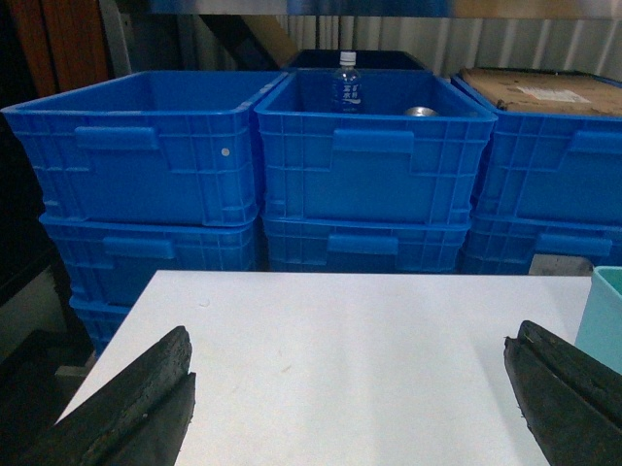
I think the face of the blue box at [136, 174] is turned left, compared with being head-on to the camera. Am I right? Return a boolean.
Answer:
True
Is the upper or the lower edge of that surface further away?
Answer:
Lower.
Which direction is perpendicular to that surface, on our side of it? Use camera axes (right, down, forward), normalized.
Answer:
(-0.09, 0.52, -0.85)
